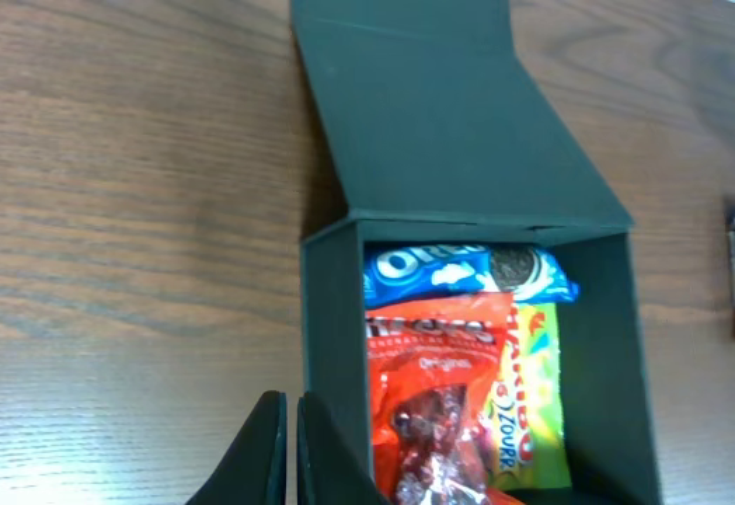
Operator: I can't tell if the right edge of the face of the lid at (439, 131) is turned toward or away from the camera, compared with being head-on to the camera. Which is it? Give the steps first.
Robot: Normal (right, down, forward): [0.37, -0.58, -0.73]
Result: away from the camera
